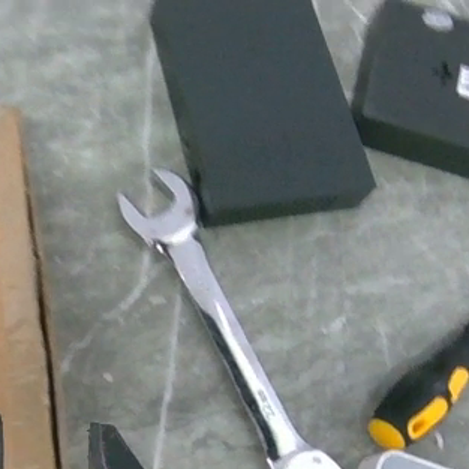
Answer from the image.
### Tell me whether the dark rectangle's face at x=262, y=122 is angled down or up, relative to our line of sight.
up

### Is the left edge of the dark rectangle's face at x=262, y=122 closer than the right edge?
yes

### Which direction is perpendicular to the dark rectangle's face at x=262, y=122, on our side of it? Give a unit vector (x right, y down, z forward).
[0.26, -0.44, -0.86]

